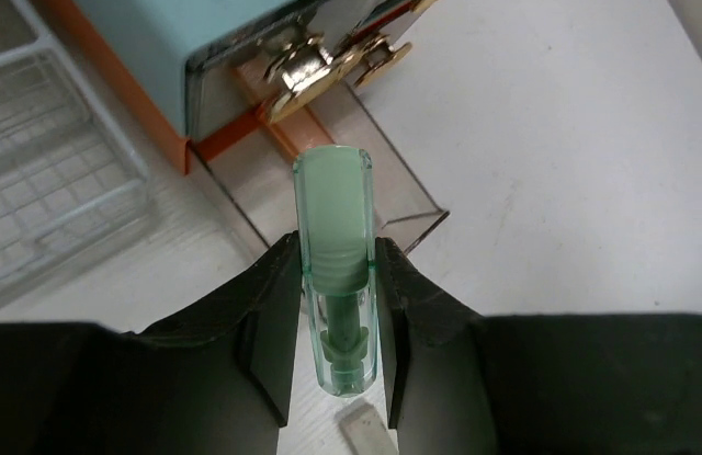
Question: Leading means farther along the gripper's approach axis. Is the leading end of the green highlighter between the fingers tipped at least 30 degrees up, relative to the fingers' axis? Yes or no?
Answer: yes

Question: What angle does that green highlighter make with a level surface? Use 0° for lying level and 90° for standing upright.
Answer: 12 degrees

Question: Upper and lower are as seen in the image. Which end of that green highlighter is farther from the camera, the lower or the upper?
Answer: lower

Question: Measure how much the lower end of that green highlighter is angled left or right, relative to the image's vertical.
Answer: 4 degrees right

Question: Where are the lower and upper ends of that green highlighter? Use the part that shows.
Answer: (x=347, y=396) and (x=330, y=145)

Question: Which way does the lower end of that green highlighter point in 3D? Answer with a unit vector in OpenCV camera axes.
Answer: x=0.06, y=0.99, z=0.15

